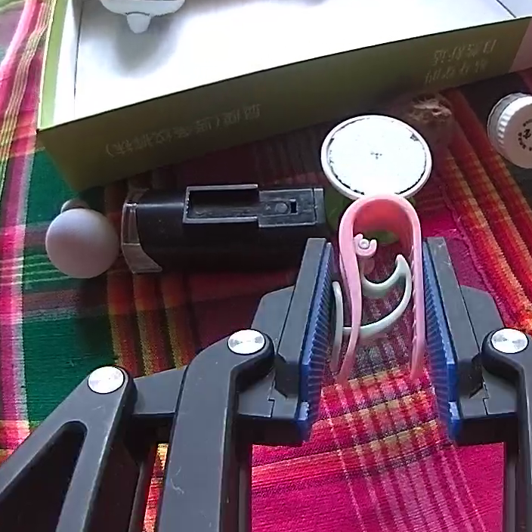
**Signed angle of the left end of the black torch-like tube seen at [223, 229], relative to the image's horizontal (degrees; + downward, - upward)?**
3

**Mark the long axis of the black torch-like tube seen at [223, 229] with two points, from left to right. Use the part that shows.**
[120, 233] and [327, 221]

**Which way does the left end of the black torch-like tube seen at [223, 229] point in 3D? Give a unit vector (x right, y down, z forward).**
[-1.00, 0.09, 0.03]

